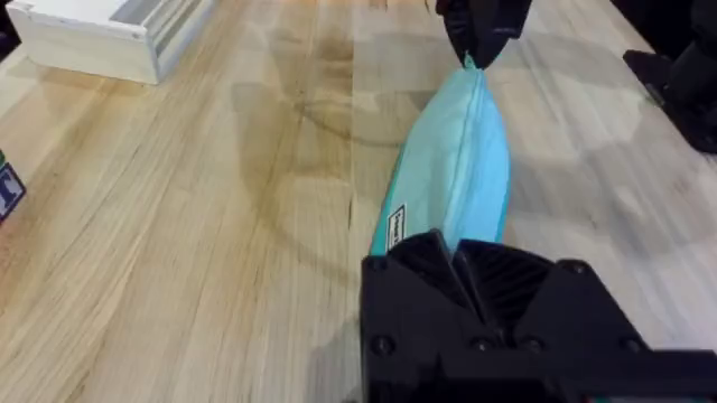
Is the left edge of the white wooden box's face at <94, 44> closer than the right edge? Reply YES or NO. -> NO
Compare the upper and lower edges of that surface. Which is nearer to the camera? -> Upper.
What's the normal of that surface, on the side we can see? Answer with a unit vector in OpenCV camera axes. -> [-0.07, 0.75, -0.66]
